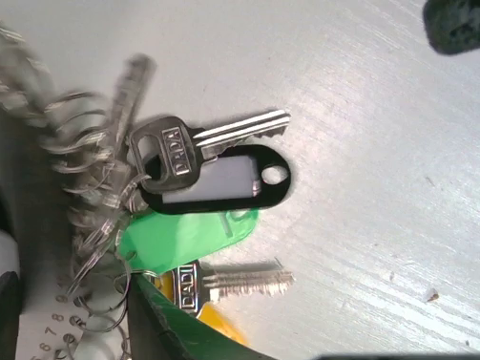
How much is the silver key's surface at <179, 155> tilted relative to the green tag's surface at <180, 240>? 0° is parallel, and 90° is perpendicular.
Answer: 17 degrees
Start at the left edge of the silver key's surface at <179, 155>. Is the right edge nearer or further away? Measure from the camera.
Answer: further away
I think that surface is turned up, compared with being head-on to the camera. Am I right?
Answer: yes
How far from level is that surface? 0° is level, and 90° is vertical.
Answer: 15 degrees
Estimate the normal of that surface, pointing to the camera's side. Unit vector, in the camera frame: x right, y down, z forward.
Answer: [0.38, -0.08, -0.92]
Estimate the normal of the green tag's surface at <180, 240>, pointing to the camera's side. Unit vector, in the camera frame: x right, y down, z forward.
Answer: [0.41, 0.20, -0.89]
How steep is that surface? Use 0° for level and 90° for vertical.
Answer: 3 degrees
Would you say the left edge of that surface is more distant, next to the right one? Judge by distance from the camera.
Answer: no
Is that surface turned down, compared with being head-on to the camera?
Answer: yes
